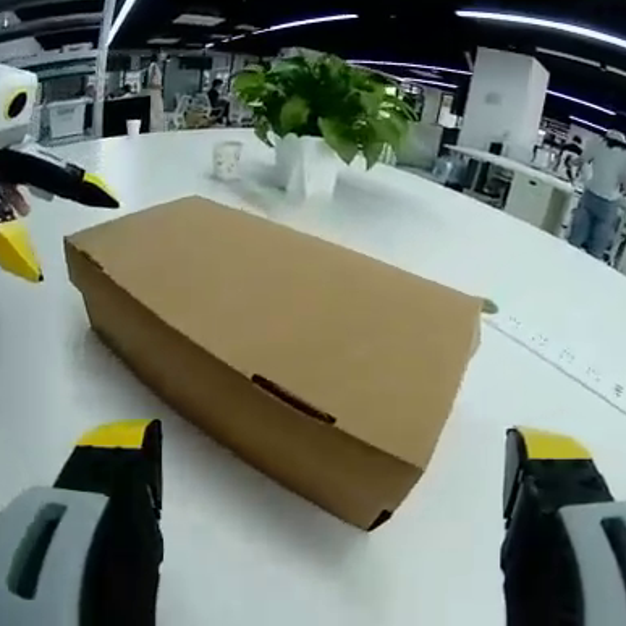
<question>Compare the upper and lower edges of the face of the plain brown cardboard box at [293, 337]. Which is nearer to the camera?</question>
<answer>lower</answer>
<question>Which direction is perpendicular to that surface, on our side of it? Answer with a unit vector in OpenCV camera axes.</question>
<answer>(0.12, -0.80, -0.59)</answer>
